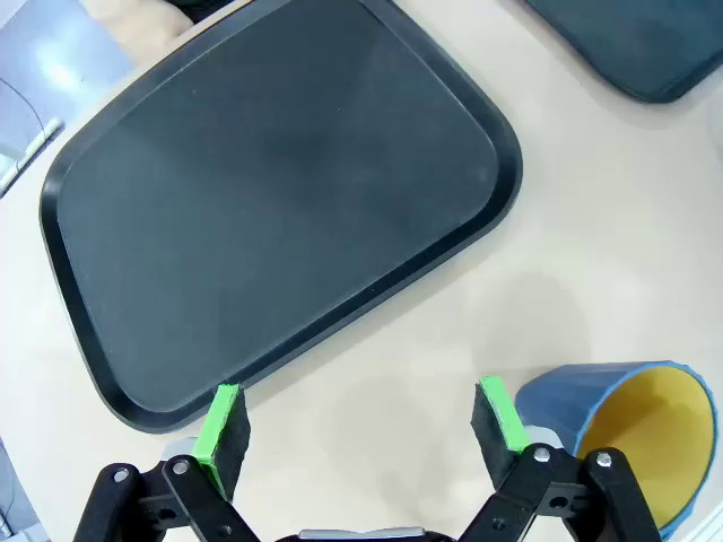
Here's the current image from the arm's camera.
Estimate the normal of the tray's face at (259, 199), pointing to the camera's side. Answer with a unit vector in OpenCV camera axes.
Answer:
(-0.10, -0.14, -0.99)
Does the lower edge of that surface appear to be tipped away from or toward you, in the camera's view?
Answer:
Toward.
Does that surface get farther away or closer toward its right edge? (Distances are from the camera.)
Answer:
Closer.
